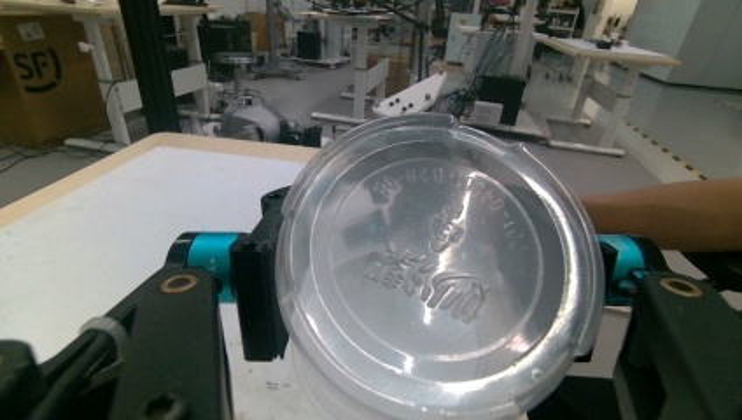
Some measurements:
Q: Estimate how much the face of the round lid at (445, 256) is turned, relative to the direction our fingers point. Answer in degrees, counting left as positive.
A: 3
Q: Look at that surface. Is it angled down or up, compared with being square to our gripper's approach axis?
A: up
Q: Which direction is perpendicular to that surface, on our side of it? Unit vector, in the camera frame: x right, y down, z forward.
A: [-0.05, -0.25, -0.97]
